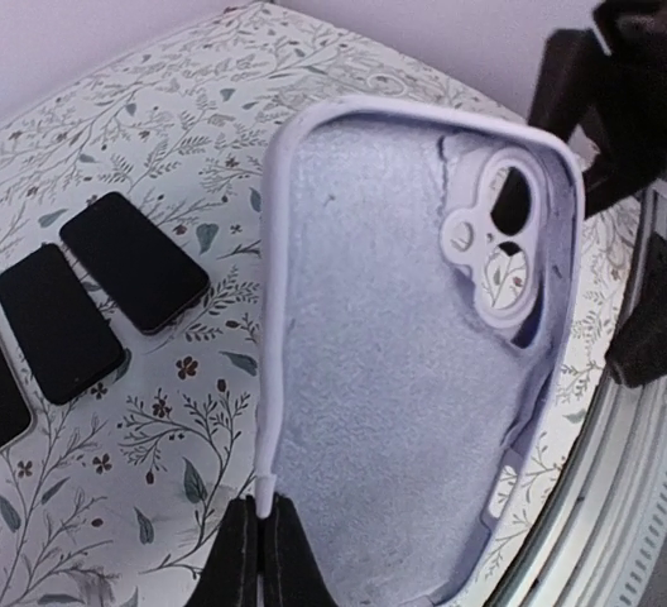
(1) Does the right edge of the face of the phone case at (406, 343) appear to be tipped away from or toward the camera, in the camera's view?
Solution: away from the camera
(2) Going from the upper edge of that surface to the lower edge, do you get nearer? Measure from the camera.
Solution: no
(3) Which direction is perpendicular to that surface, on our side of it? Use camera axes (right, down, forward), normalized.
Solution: [0.30, 0.27, -0.92]
